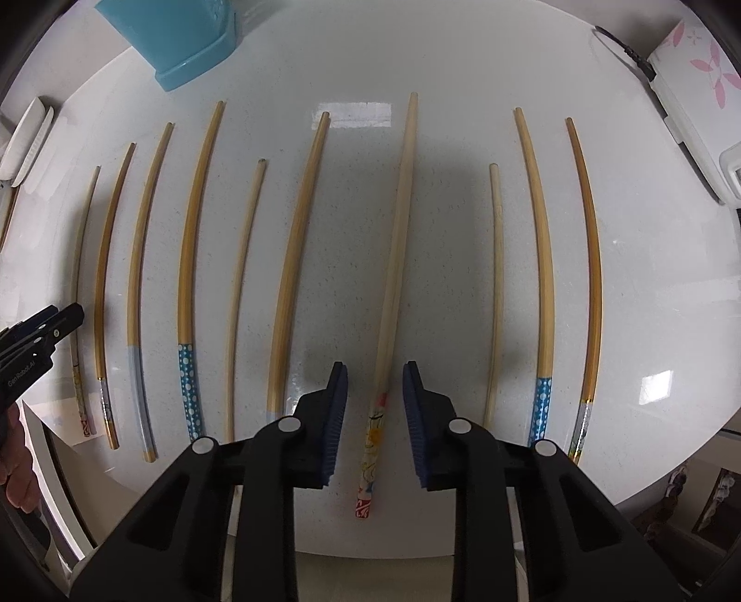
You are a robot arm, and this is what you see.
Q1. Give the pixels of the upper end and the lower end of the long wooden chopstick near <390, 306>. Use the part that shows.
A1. <415, 92> and <361, 518>

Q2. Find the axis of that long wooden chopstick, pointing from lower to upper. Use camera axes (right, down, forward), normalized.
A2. [0.13, -0.99, 0.08]

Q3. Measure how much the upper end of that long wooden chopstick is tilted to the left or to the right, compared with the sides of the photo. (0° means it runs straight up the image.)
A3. 7° to the right

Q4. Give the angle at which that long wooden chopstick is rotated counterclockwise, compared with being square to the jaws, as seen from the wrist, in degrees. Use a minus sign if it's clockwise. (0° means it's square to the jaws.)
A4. -8

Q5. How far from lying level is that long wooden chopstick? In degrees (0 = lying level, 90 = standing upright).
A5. 0°

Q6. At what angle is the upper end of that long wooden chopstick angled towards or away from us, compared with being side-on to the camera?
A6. 7° away from us

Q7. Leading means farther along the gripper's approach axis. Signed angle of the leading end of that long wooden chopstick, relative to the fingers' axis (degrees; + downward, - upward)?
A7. -71

